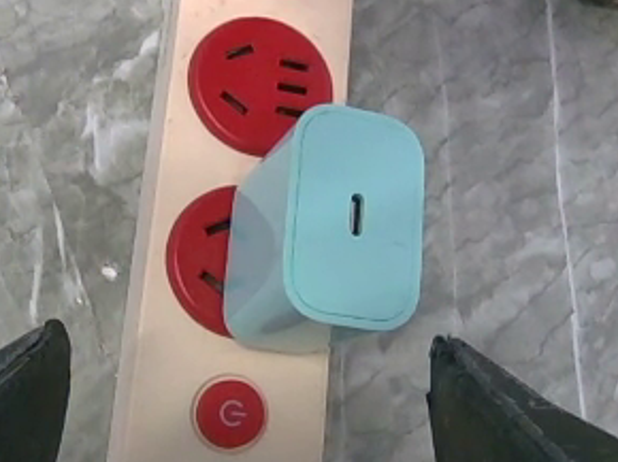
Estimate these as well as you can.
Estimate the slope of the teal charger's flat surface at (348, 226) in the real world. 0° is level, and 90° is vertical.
3 degrees.
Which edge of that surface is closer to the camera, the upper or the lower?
Lower.
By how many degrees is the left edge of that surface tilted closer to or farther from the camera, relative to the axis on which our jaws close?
15 degrees closer.
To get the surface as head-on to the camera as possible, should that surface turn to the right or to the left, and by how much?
Turn it 19 degrees left.
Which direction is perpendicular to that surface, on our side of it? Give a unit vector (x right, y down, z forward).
x=0.28, y=-0.24, z=-0.93
